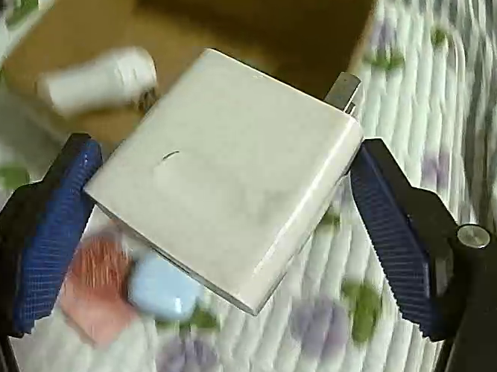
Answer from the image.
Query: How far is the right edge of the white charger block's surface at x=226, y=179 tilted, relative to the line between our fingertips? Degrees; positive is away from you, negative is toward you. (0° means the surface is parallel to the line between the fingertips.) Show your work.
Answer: Normal (right, down, forward): [0.01, -0.28, -0.96]
Line between the fingertips: [1.00, -0.01, 0.05]
Result: -2
